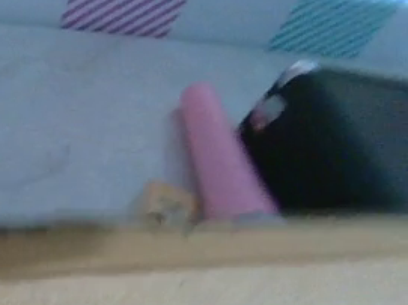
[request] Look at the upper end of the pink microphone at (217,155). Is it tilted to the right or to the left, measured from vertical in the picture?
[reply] To the left
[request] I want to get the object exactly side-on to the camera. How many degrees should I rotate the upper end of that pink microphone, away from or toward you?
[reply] Turn it toward me by 53°
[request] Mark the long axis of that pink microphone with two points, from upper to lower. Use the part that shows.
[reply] (188,86) and (246,225)
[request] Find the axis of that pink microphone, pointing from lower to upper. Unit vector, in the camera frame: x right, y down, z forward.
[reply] (-0.22, -0.57, 0.79)
